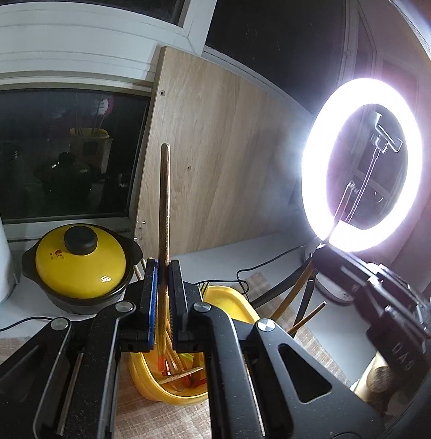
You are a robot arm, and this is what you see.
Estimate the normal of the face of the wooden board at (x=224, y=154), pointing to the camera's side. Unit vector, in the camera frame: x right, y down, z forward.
[0.62, 0.49, -0.62]
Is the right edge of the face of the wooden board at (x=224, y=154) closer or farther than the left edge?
farther
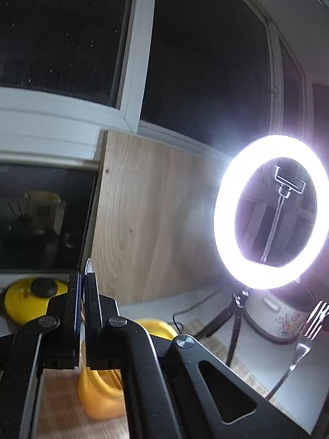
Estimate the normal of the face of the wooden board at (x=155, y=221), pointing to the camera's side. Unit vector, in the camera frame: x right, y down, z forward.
[0.65, 0.25, -0.72]
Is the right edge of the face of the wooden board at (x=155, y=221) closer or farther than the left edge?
farther
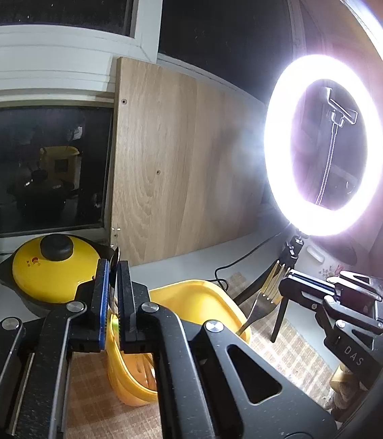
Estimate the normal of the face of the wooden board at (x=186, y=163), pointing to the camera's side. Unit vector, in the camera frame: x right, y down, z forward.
[0.66, 0.39, -0.65]
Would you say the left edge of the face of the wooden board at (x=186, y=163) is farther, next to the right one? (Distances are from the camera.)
no
